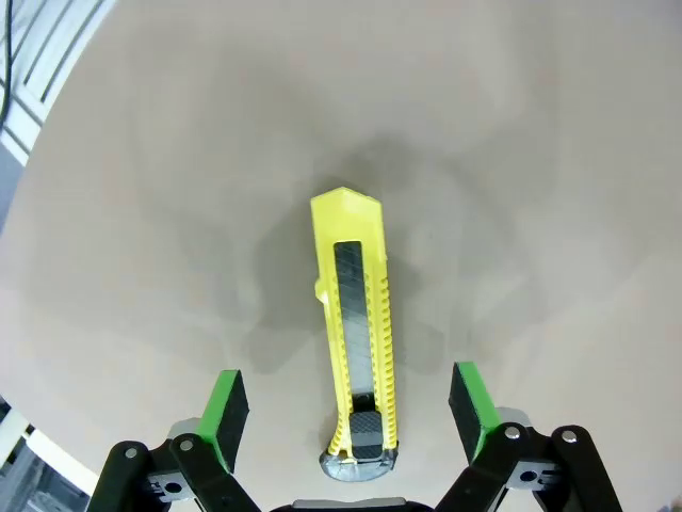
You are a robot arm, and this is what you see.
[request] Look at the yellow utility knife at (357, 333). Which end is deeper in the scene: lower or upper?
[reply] the lower end
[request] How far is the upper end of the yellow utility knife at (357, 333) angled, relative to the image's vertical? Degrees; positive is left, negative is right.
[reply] 6
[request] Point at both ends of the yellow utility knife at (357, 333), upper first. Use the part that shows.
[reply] (342, 187) and (371, 479)
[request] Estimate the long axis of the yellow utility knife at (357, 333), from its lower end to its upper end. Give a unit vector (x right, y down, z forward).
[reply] x=-0.10, y=-0.94, z=-0.34
